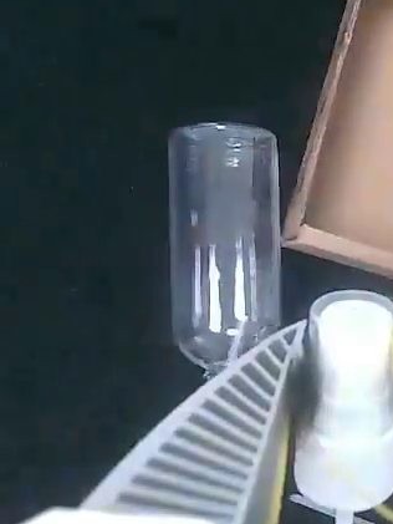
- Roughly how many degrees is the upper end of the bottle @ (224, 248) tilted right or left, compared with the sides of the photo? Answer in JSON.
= {"direction": "right", "degrees": 1}
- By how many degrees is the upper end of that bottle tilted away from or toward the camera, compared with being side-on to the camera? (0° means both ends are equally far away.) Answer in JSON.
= {"direction": "away", "degrees": 2}
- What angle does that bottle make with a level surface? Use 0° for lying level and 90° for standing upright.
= 4°
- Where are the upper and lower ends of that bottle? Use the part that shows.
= (227, 123) and (222, 373)
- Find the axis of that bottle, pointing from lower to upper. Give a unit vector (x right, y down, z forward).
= x=0.02, y=-1.00, z=0.02
